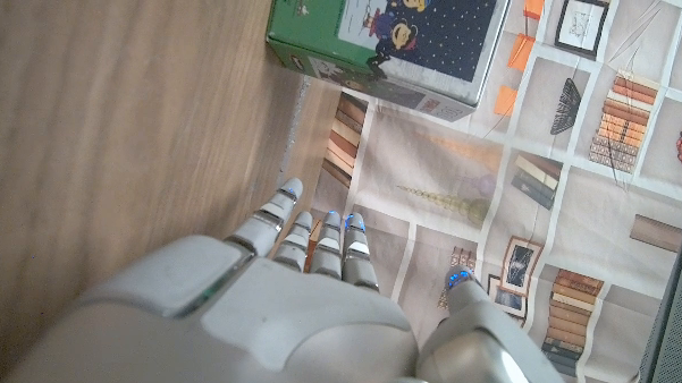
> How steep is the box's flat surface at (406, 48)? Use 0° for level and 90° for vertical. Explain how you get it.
Normal (right, down, forward): (-0.08, 0.05, -1.00)
Up: (0.96, 0.28, -0.07)
Result: 90 degrees
